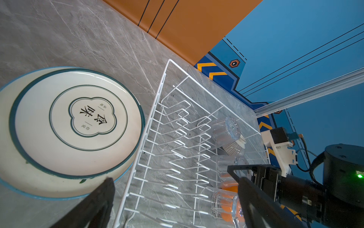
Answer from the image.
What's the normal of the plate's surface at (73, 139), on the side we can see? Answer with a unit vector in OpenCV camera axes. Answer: x=0.66, y=-0.39, z=-0.65
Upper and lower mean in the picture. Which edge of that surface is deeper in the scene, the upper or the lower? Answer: Upper
